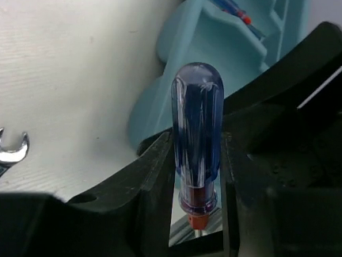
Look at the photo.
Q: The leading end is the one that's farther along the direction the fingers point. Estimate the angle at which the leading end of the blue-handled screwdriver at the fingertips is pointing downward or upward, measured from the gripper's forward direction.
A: 74 degrees up
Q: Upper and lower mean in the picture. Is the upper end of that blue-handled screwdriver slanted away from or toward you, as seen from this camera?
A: toward
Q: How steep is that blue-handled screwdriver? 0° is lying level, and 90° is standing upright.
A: 25 degrees
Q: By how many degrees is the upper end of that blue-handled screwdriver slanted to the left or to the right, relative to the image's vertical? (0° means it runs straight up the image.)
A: 1 degree left
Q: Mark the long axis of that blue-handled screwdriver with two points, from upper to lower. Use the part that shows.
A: (x=196, y=63) and (x=199, y=230)
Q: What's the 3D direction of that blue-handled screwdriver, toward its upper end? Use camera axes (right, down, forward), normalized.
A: x=-0.06, y=-0.77, z=-0.63
